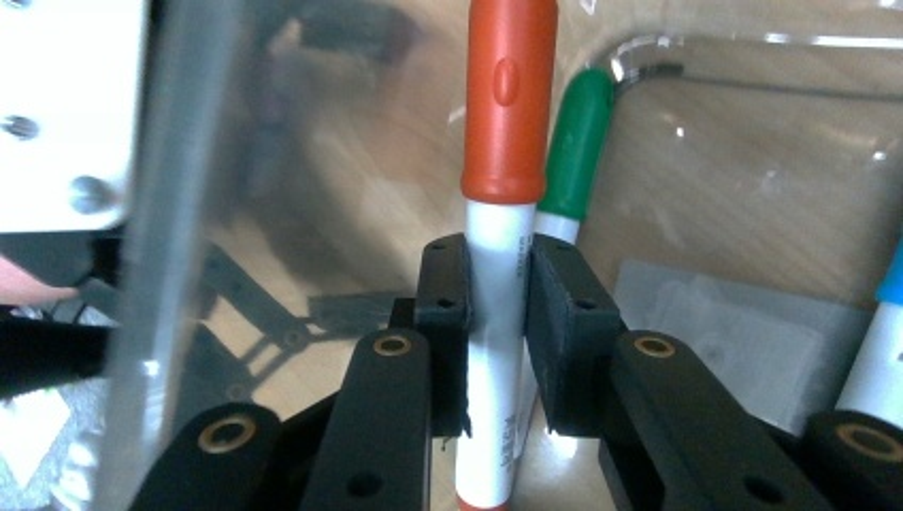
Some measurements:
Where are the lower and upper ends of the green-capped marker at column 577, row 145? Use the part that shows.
column 560, row 217 and column 596, row 68
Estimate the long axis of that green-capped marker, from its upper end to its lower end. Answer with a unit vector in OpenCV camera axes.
(-0.22, 0.97, 0.07)
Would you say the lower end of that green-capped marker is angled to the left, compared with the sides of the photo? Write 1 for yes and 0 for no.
1
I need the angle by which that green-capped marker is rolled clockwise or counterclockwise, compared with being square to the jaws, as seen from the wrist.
clockwise by 13°
